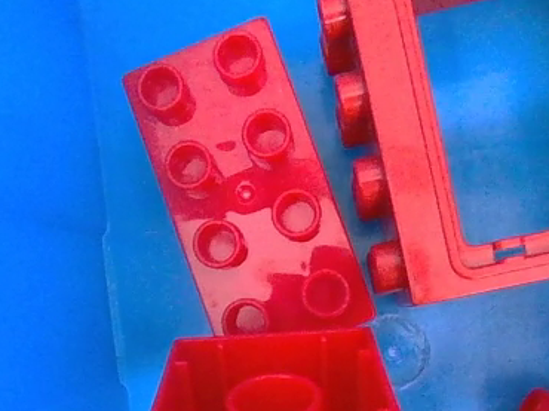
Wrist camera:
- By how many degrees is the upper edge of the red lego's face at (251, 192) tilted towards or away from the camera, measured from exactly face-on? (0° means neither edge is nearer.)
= 10 deg away from the camera
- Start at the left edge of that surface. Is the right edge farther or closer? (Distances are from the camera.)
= closer
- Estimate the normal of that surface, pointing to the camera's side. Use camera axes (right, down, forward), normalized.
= x=-0.10, y=-0.15, z=-0.98
